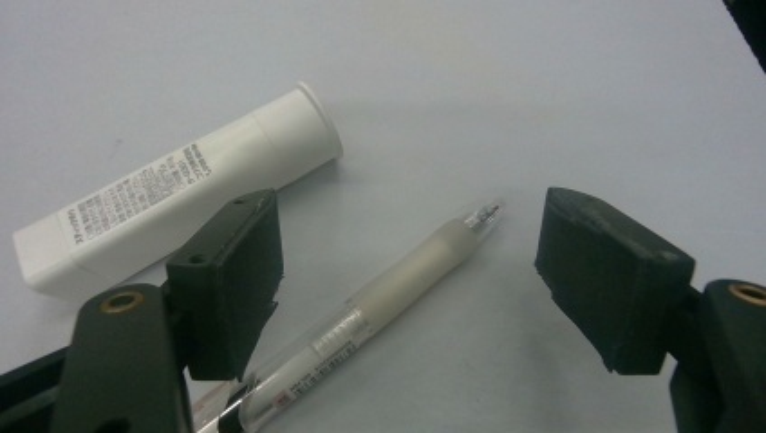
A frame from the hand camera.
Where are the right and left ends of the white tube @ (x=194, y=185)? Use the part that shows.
(x=325, y=111) and (x=25, y=281)

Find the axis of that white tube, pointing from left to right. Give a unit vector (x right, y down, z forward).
[0.82, -0.53, 0.19]

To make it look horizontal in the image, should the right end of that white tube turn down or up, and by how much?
Turn it 30° down.

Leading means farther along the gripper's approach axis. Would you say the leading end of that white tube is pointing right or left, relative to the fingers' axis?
Right.

